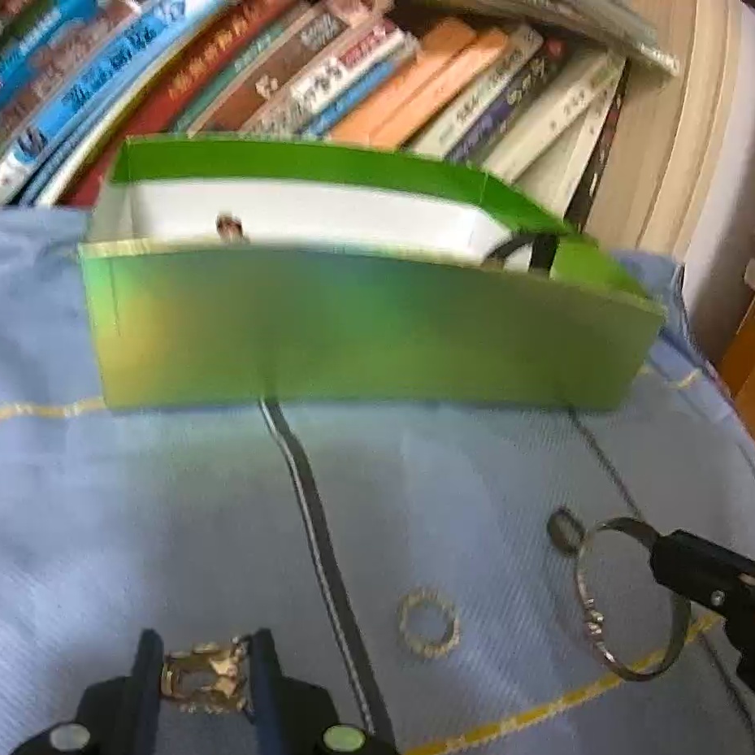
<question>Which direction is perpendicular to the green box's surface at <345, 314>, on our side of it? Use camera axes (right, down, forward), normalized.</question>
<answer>(0.29, 0.64, -0.71)</answer>
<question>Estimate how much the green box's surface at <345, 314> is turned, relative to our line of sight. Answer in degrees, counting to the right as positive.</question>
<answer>18</answer>
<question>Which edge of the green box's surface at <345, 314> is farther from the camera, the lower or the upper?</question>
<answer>lower</answer>
